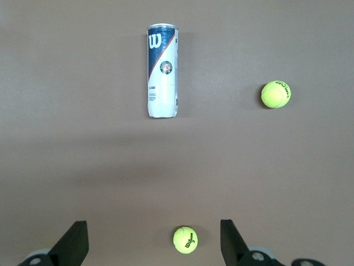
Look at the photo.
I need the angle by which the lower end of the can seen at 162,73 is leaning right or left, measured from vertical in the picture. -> 0 degrees
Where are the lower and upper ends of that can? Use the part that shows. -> 162,117 and 163,23
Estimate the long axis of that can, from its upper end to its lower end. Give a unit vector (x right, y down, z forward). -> x=-0.02, y=0.99, z=0.16
